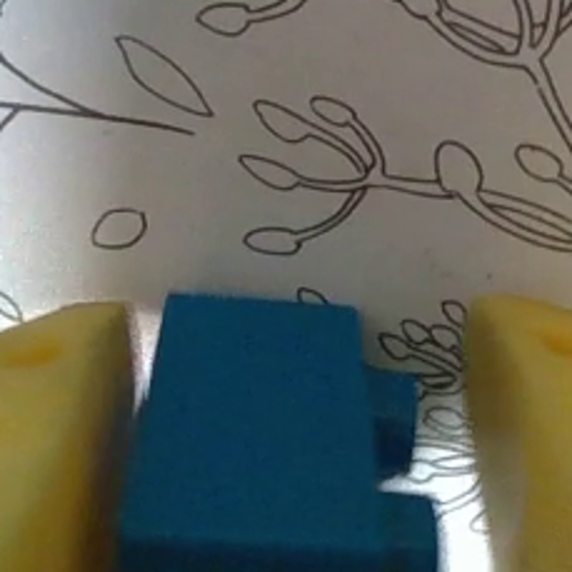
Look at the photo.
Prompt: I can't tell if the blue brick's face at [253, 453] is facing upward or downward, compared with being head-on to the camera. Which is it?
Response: Upward

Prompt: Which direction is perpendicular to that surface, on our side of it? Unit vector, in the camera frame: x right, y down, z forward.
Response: x=0.02, y=-0.83, z=-0.55

